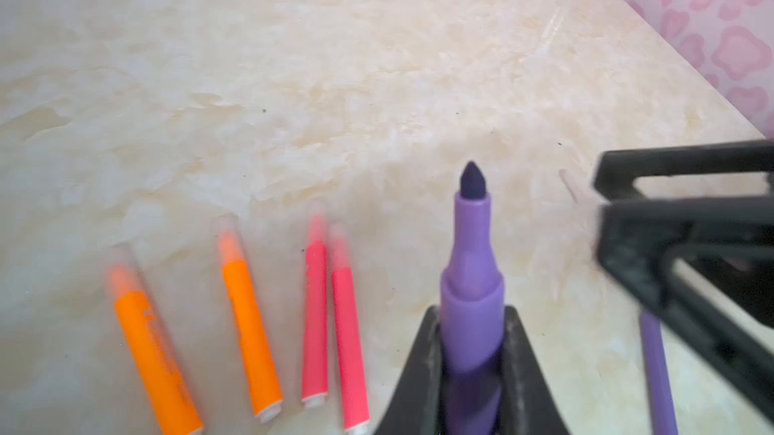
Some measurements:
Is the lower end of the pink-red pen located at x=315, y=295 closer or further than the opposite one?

Closer

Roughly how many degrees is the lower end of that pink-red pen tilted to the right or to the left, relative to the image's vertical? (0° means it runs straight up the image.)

1° to the left

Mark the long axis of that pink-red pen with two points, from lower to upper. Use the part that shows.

x=314, y=407 and x=317, y=200

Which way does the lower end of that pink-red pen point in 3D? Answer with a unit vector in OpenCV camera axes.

(0.13, 0.87, -0.47)

